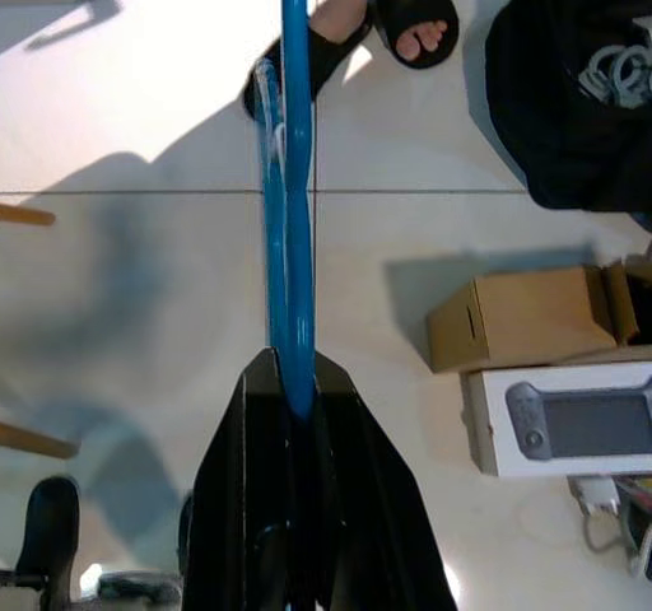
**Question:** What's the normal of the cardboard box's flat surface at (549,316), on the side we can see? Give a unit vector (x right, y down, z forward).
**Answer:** (-0.05, -0.22, -0.98)

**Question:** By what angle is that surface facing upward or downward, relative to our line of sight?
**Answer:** 12 degrees upward

